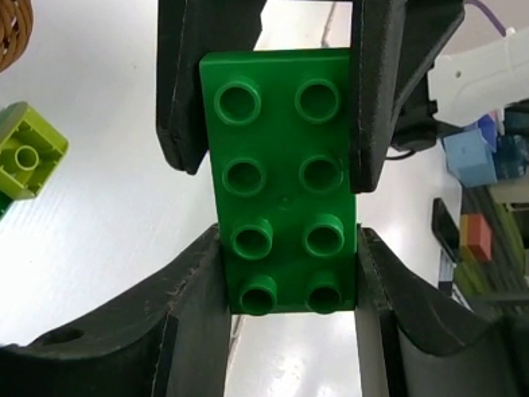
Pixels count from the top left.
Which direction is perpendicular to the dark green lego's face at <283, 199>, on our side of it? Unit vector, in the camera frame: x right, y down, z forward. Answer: x=-0.12, y=0.44, z=-0.89
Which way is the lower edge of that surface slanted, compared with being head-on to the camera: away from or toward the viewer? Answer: Away.
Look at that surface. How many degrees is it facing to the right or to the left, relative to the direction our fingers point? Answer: 2 deg left.
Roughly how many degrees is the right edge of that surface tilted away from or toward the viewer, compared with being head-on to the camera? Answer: 5 deg toward.
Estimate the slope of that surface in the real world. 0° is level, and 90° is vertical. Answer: 67 deg.
